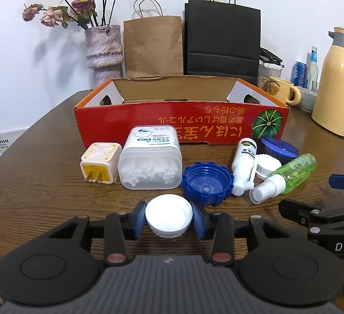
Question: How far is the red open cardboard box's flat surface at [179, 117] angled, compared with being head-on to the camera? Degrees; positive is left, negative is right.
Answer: -7

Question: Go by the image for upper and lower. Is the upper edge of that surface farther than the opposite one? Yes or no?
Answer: no

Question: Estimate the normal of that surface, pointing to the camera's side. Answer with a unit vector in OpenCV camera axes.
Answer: (0.08, 0.61, -0.79)

